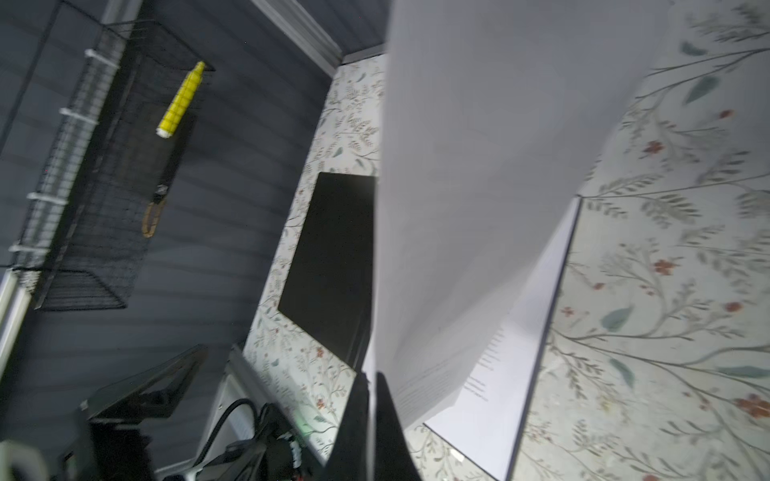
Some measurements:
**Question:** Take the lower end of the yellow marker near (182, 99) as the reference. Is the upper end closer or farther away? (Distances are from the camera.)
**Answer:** Farther away.

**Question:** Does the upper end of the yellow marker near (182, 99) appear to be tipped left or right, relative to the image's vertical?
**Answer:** Right.

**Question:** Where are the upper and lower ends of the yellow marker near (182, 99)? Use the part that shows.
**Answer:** (203, 62) and (161, 137)

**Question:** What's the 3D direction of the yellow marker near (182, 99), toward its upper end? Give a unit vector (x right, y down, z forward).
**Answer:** [0.36, -0.92, 0.17]

